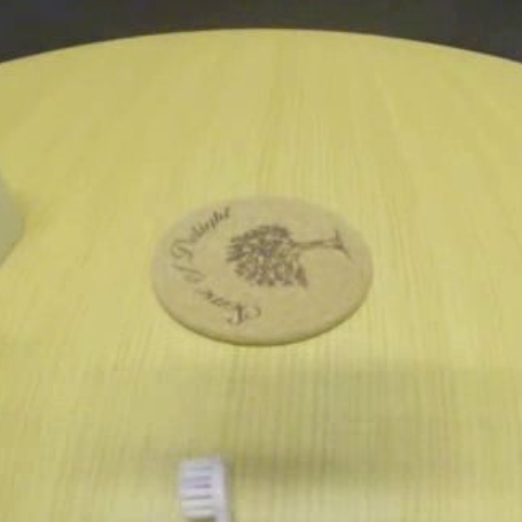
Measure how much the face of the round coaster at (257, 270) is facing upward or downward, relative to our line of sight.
upward by 44°
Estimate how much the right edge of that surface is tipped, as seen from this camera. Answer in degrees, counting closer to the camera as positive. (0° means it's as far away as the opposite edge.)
2
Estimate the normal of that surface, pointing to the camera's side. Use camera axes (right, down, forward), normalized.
x=-0.02, y=-0.71, z=-0.70
